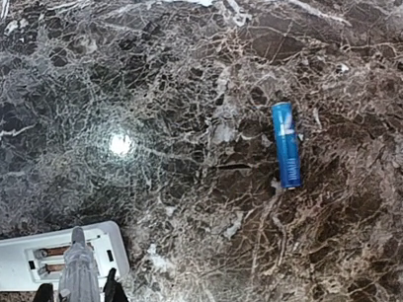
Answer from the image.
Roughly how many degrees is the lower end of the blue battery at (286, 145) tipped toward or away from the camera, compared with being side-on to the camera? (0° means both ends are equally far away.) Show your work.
Ends: lower (291, 188); upper (280, 102)
Axis, upper to lower (right, down, forward): (0.11, 0.99, -0.11)
Result: 5° toward the camera
